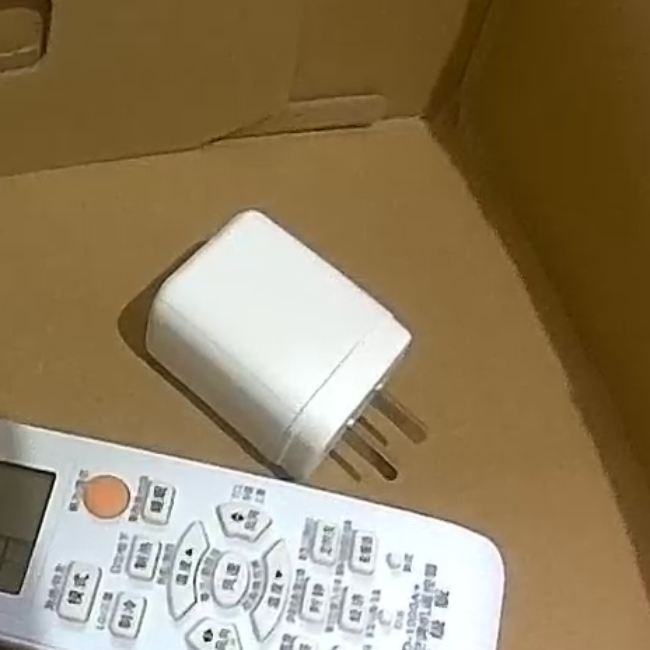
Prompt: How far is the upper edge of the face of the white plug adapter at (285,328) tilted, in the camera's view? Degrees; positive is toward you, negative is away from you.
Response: -33

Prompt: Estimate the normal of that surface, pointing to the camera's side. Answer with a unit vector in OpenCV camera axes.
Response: (0.27, -0.53, -0.80)

